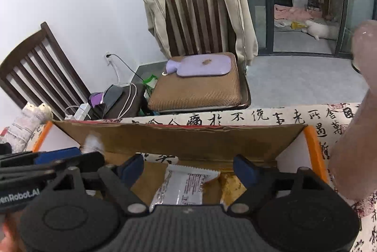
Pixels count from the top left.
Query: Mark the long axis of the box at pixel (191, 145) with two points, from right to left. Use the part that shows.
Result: (329, 147) and (53, 129)
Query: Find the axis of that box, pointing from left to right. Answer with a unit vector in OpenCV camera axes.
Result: [0.97, 0.04, -0.25]
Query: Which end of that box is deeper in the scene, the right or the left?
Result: left
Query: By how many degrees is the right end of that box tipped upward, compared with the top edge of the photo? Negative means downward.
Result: -4
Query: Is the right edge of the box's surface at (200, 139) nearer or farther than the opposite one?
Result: nearer
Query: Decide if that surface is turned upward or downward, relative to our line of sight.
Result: down
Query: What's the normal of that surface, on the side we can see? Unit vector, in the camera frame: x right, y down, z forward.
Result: [-0.18, 0.77, -0.61]
